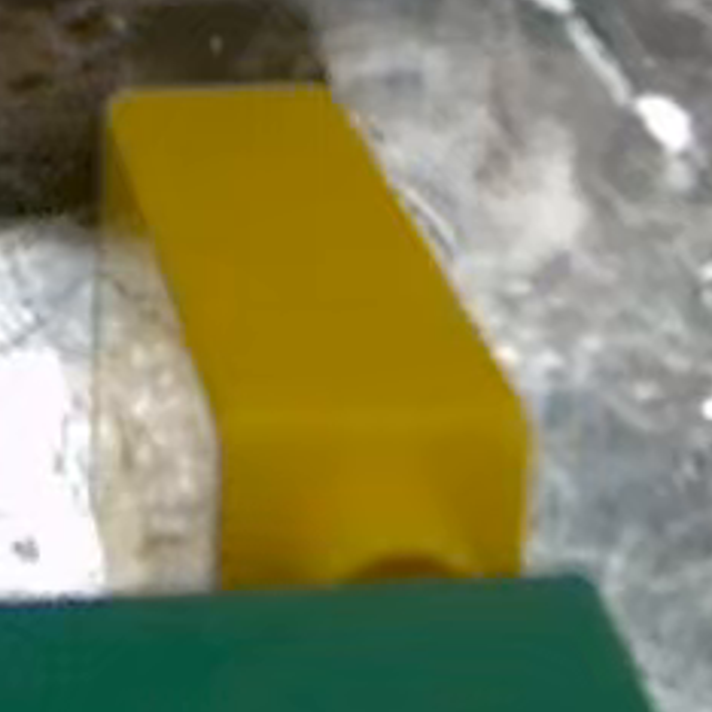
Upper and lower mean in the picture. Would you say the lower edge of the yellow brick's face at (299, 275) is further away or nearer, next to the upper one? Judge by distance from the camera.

Nearer.

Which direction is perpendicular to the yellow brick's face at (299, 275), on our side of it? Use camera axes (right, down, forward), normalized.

x=0.05, y=-0.86, z=-0.51

